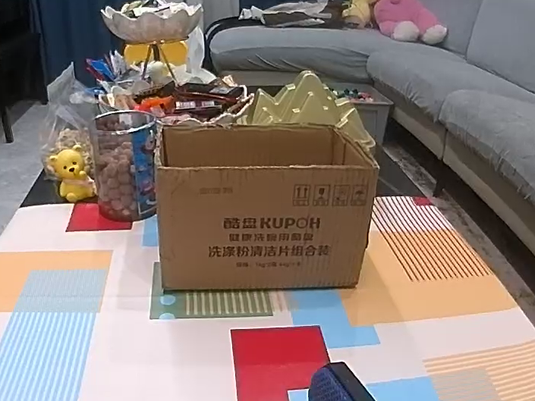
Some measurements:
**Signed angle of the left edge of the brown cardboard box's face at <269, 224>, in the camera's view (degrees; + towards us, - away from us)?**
10

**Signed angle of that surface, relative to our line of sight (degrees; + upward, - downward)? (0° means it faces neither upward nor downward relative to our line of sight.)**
-31

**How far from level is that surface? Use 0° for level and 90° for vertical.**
89 degrees

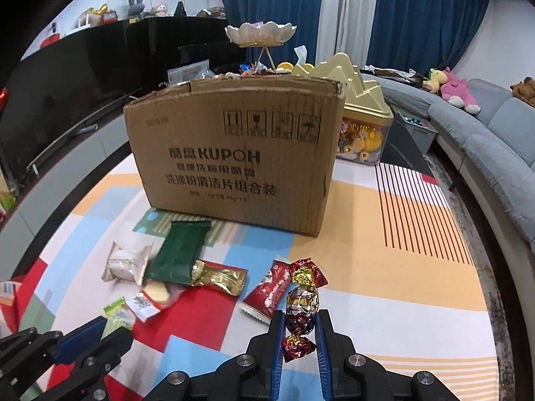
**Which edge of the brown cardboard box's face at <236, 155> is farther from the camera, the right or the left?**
The left edge

